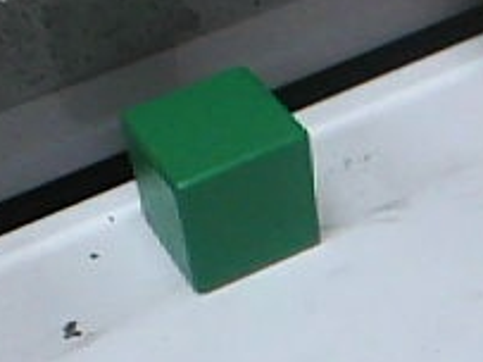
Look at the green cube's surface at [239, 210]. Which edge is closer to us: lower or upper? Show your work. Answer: Normal (right, down, forward): [0.41, 0.54, -0.74]
Result: The upper edge.
